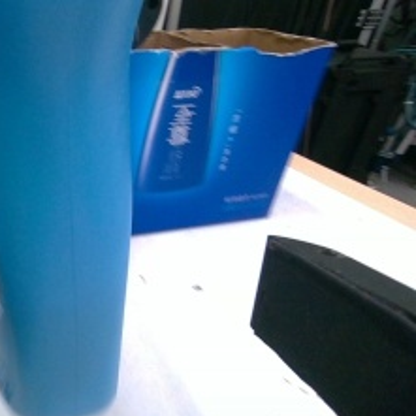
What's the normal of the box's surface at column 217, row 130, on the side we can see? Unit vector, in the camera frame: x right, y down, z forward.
(0.52, 0.50, -0.69)

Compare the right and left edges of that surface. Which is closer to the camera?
Left.

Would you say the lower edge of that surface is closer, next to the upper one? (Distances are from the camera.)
No.

